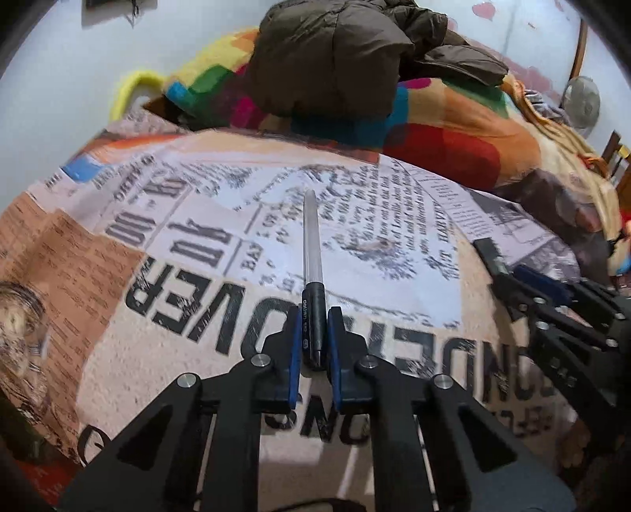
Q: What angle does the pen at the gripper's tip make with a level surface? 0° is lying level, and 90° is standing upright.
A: 6 deg.
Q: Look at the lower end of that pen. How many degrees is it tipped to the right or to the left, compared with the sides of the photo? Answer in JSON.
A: {"direction": "right", "degrees": 2}
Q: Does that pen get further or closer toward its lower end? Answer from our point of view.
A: Closer.
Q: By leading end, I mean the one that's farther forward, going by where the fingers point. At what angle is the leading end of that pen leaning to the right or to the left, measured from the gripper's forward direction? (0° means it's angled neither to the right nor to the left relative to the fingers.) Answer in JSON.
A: {"direction": "left", "degrees": 2}
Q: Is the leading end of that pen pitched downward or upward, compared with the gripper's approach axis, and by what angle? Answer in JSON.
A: {"direction": "up", "degrees": 33}
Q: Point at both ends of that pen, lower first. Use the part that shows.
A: (315,370) and (310,189)
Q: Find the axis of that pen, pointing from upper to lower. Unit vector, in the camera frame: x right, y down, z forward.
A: x=0.03, y=0.75, z=-0.66
